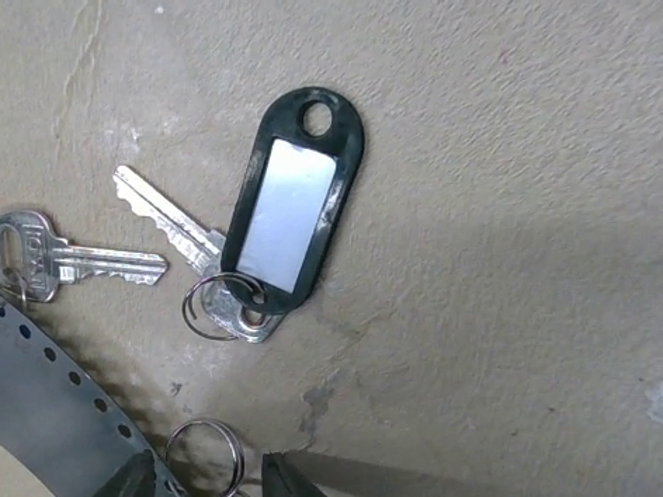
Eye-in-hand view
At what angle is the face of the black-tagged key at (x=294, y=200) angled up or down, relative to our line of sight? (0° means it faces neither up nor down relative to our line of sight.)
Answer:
4 degrees down
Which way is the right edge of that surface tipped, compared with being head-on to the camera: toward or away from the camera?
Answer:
toward
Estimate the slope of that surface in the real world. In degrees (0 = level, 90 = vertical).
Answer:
3 degrees
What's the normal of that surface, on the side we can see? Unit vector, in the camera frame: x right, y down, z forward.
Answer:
(-0.28, 0.14, -0.95)
